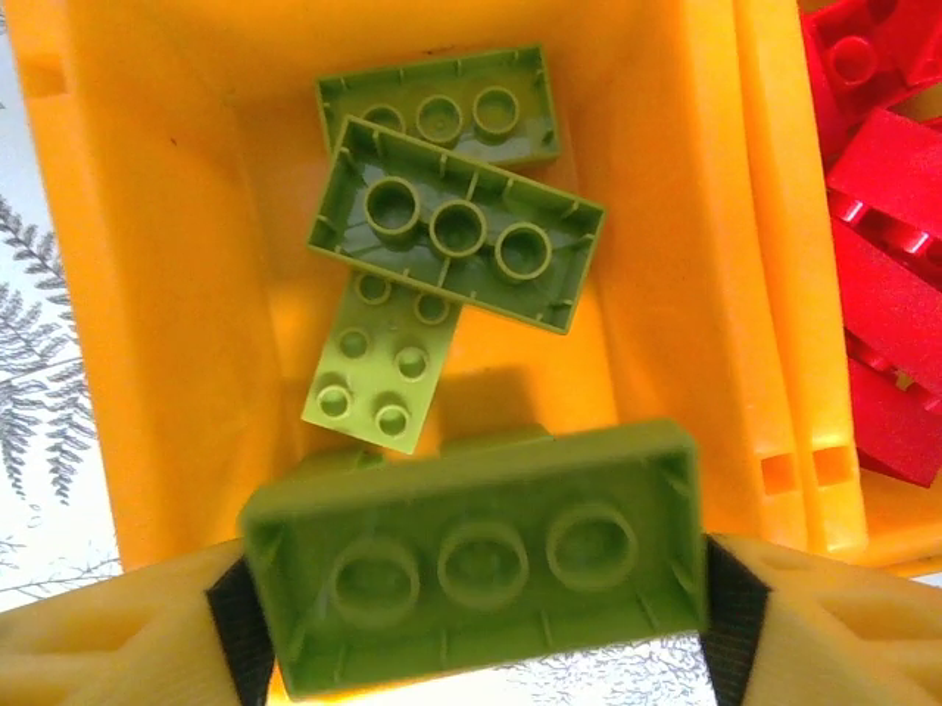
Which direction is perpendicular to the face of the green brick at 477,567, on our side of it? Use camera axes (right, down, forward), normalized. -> (0.04, 0.28, -0.96)
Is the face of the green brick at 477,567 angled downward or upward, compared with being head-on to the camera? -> down
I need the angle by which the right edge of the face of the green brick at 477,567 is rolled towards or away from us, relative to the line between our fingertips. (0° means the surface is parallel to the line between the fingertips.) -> away by 3°
